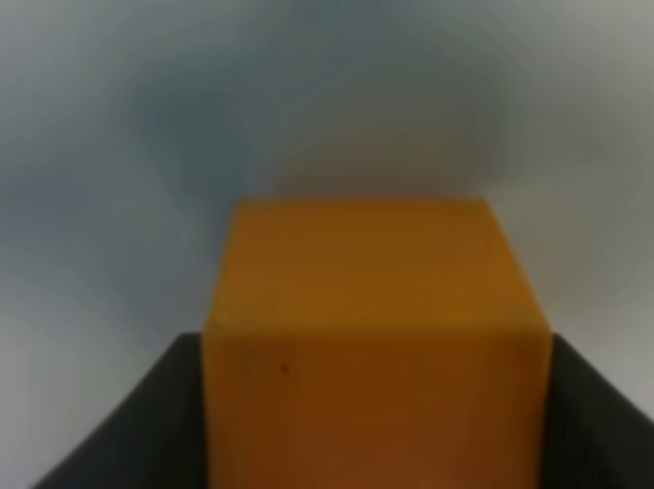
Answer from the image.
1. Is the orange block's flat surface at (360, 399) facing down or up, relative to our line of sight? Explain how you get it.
Normal (right, down, forward): x=0.05, y=0.23, z=-0.97
Result: Down
